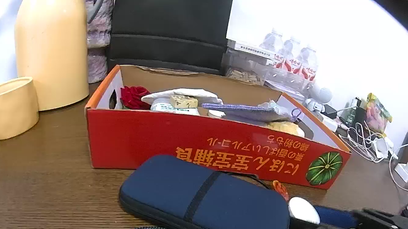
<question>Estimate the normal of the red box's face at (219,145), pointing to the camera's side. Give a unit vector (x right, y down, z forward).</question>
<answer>x=0.17, y=0.45, z=-0.88</answer>
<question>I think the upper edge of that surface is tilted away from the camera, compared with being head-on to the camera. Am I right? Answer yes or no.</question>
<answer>No</answer>
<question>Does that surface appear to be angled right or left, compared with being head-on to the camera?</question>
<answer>Right</answer>
